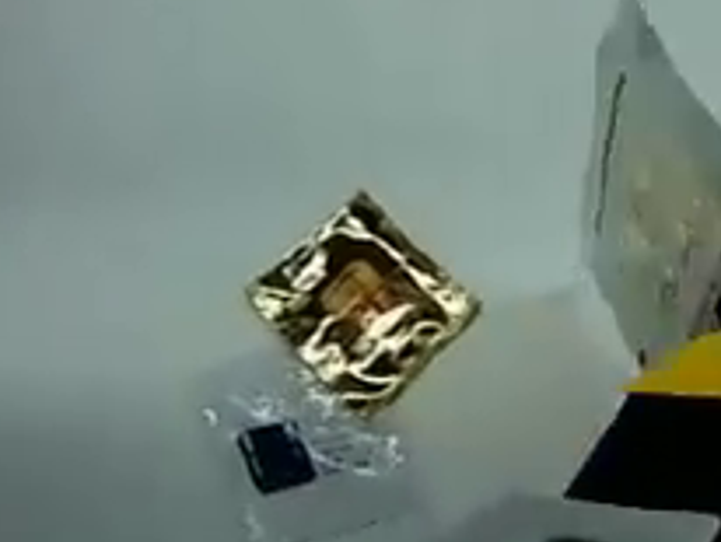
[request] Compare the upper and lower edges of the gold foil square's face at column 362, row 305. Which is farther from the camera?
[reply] the upper edge
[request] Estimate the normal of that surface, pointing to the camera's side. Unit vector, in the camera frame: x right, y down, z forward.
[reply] [-0.09, -0.42, -0.90]
